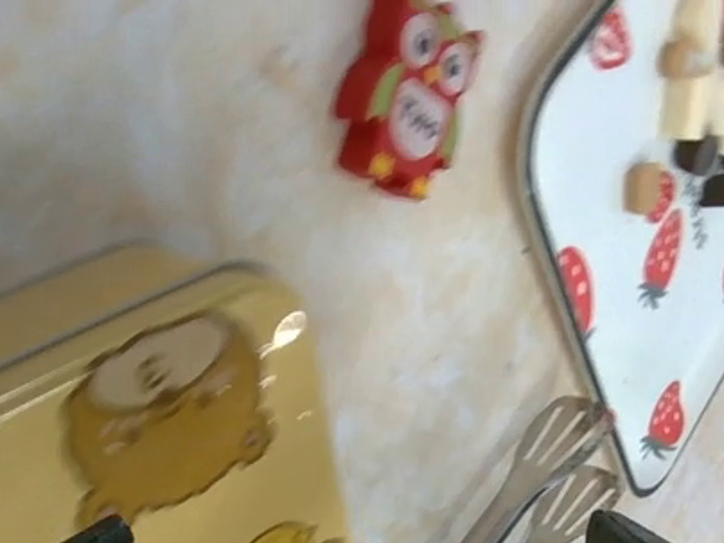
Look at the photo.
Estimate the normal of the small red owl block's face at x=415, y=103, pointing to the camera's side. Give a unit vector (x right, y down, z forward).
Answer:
(0.70, 0.16, -0.70)
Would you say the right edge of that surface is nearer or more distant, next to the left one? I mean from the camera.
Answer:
more distant
